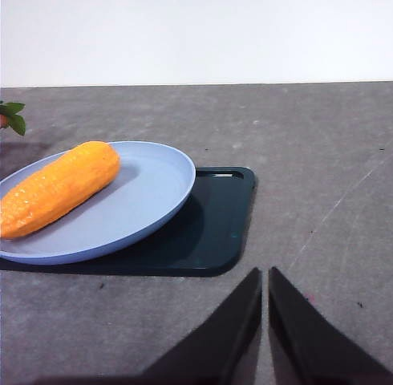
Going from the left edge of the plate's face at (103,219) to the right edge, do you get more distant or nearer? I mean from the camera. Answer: nearer
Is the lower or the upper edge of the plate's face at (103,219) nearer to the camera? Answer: the lower edge
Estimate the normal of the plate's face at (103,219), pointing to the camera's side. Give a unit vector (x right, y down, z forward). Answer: (-0.13, -0.82, -0.56)
